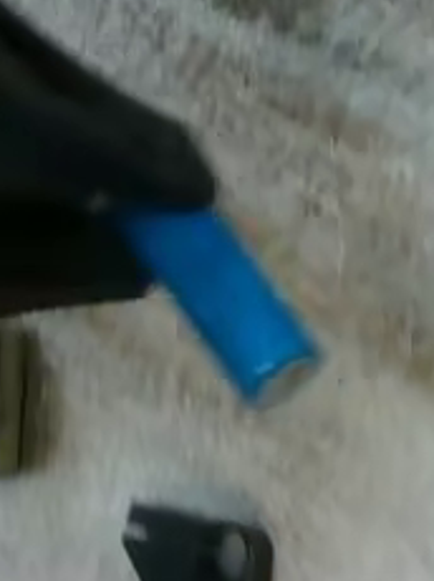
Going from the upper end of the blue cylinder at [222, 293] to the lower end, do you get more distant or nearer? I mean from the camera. nearer
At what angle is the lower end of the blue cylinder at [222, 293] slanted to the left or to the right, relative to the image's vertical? 38 degrees right
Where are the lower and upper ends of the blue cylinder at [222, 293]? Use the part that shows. [297, 387] and [145, 196]
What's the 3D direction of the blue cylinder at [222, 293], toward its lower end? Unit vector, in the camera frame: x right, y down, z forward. (0.54, 0.69, -0.48)
